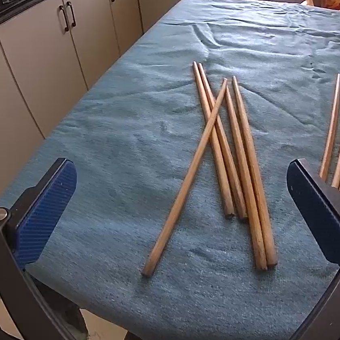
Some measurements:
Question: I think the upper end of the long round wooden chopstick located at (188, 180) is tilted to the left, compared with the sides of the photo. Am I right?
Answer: no

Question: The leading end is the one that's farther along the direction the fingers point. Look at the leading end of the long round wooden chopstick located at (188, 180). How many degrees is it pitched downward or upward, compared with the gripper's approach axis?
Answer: up by 21°

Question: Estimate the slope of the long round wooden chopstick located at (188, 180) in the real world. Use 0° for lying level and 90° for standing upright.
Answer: 0°

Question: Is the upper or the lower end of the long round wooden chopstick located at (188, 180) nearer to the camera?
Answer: lower

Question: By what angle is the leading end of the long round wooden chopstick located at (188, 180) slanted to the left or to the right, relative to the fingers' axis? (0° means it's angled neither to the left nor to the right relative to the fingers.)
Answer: right by 21°

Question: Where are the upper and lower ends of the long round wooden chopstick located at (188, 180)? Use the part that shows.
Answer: (226, 80) and (146, 276)

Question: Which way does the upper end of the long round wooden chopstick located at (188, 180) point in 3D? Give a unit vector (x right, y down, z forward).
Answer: [0.36, -0.77, 0.53]

